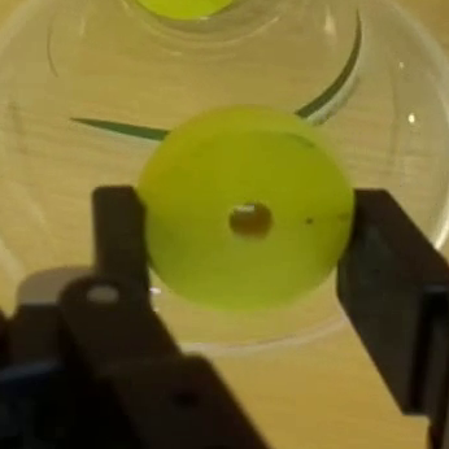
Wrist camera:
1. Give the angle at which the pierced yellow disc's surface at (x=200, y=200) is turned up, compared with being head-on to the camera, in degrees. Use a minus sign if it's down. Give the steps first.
Normal (right, down, forward): x=0.07, y=0.33, z=-0.94
Result: -18
